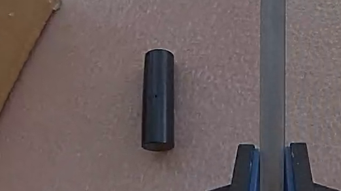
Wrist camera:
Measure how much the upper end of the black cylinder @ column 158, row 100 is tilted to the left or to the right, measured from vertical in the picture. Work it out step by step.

Ends: upper column 159, row 48; lower column 158, row 151
Result: 1 degree right.

